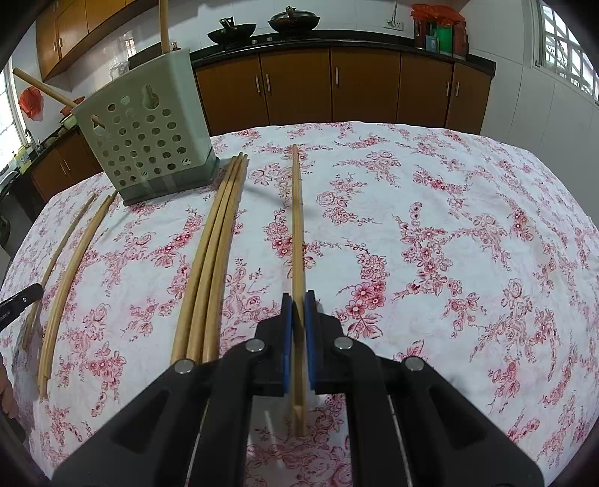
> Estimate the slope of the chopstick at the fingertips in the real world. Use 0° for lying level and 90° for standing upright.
1°
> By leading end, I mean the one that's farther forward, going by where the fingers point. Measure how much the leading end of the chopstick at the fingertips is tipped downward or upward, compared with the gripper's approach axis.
up by 34°
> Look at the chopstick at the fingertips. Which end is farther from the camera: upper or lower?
upper
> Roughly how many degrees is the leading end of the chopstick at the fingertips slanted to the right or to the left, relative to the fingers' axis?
left by 1°
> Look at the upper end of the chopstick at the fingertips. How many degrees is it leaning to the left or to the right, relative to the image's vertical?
left by 1°
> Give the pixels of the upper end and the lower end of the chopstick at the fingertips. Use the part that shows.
(296, 144) and (300, 436)
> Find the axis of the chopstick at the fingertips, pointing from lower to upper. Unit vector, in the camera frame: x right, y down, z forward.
(-0.01, -0.75, 0.66)
